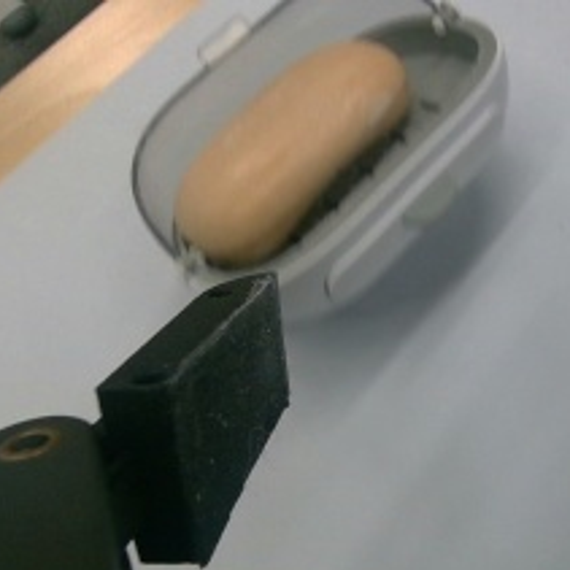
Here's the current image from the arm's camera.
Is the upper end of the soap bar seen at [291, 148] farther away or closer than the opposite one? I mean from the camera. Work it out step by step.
Ends: upper [385, 43]; lower [199, 252]
Axis, lower to upper (right, down, forward): (0.62, -0.78, 0.09)
Result: farther away

